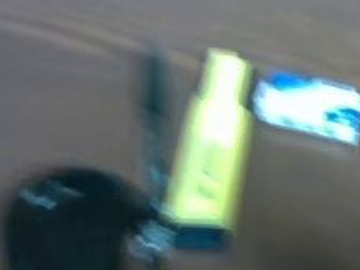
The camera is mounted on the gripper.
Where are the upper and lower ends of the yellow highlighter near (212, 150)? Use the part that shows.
(231, 52) and (194, 249)

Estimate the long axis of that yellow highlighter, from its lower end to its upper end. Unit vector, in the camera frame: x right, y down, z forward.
(0.18, -0.80, 0.58)

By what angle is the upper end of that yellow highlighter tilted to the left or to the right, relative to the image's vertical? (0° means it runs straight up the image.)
To the right by 10 degrees.

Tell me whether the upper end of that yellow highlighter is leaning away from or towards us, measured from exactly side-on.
Away from us.

